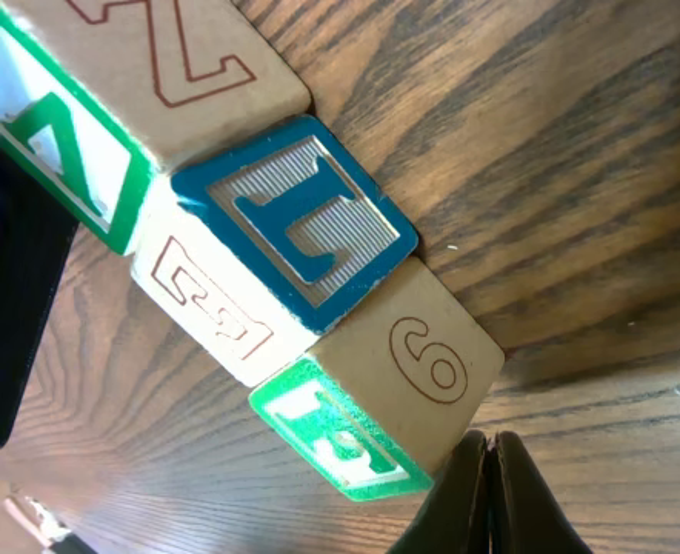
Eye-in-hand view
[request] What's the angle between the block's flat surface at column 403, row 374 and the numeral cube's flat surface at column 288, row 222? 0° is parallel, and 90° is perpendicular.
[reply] 2°
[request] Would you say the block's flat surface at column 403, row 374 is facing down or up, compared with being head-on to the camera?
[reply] Up
